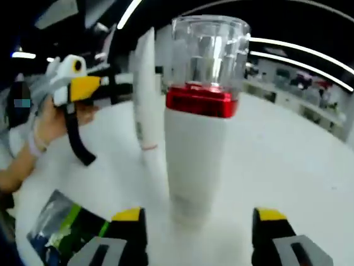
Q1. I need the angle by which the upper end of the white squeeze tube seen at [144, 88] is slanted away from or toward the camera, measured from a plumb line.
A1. away by 2°

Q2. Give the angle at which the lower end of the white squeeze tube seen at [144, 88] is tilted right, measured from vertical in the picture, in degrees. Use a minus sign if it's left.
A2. -1

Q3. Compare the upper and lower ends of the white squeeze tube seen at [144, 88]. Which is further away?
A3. lower

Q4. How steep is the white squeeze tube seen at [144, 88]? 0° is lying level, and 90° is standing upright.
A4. 87°

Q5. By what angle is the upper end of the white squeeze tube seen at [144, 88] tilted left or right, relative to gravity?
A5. right by 2°

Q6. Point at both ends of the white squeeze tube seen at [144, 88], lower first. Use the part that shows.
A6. [147, 150] and [149, 28]

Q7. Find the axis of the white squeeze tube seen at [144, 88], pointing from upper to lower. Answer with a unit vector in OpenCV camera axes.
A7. [-0.03, 0.90, 0.43]

